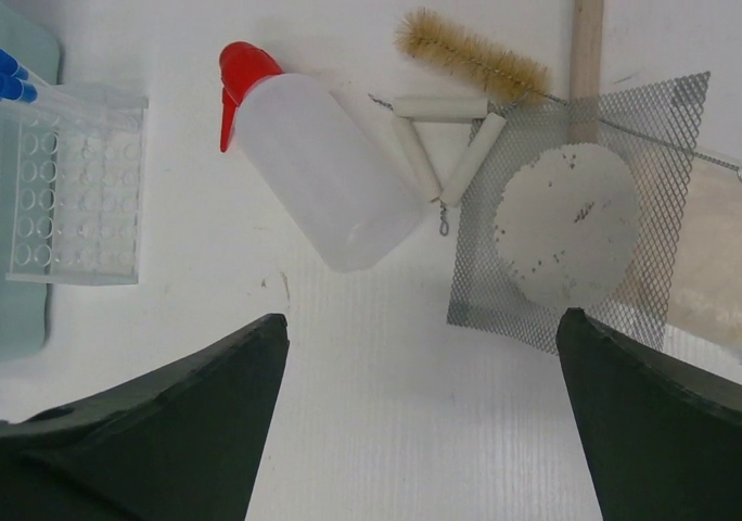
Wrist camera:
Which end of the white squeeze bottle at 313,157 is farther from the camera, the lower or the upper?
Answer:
upper
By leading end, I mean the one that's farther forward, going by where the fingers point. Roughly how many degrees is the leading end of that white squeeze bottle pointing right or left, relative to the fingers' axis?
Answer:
41° left
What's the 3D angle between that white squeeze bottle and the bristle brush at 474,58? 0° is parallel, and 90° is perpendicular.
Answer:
17°
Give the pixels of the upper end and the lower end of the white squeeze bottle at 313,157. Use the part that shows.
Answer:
221,50 and 392,249
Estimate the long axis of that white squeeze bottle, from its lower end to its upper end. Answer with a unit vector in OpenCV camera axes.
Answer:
[-0.60, -0.73, 0.33]
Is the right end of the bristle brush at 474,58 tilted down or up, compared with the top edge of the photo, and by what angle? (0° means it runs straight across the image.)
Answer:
25° down
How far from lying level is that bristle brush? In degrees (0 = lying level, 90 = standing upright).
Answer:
0°
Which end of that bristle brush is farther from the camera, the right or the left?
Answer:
left
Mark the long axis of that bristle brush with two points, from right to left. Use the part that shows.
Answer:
546,92 and 399,24
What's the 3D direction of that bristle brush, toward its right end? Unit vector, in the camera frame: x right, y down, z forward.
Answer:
[0.80, 0.50, -0.33]
